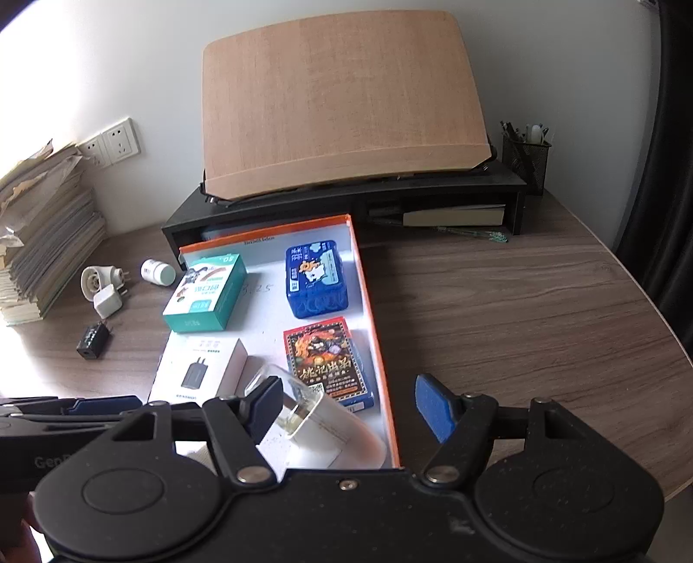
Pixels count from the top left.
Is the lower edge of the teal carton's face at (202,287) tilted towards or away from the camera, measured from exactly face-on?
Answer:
towards the camera
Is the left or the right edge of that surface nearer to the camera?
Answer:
the right edge
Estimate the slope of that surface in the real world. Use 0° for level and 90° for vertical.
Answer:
1°
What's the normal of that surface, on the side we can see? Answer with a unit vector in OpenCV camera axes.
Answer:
x=-0.13, y=-0.76, z=-0.64
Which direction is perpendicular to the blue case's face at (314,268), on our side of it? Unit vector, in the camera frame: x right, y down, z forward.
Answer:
x=-0.12, y=-0.76, z=-0.64
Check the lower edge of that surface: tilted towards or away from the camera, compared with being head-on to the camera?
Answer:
towards the camera
